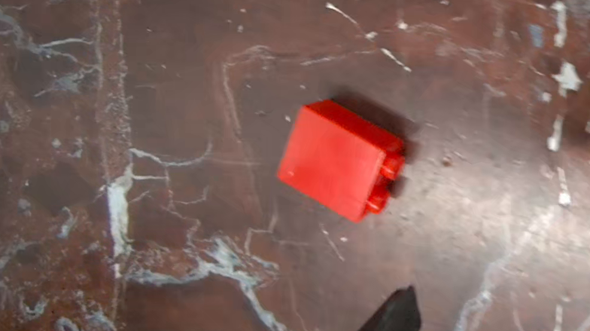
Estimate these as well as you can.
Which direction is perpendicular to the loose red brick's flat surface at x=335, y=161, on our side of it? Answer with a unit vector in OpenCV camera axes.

(-0.62, 0.25, -0.74)

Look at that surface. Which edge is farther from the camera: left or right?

the left edge

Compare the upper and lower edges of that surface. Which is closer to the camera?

the upper edge

